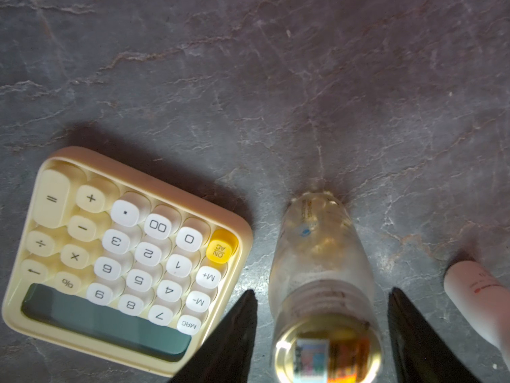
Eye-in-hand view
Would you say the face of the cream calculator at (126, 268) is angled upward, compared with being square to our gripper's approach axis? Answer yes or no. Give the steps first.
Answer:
Normal (right, down, forward): (-0.19, 0.33, -0.92)
Fingers: (0.23, -0.51, 0.83)
Result: Yes
